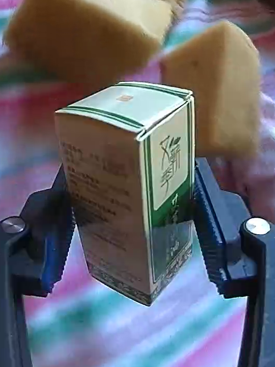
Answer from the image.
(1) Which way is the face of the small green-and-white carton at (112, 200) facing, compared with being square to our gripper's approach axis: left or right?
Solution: left
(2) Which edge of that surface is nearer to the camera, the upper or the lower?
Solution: upper
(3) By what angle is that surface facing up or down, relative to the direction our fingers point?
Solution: 4° down
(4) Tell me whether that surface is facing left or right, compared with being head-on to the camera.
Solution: left
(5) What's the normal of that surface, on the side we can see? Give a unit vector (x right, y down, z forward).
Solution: x=-0.48, y=0.53, z=-0.70
